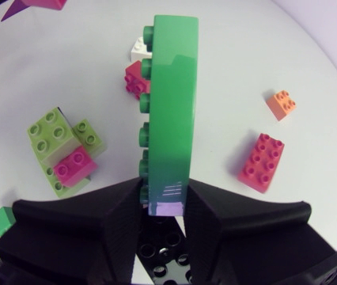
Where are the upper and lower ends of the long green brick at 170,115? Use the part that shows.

174,15 and 165,215

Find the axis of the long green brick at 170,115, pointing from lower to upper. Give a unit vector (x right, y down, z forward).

x=0.04, y=-0.94, z=-0.33

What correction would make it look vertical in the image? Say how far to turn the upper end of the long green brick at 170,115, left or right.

Turn it 3° left

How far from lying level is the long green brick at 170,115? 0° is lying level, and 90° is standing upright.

39°

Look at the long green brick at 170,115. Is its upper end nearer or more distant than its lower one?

Nearer

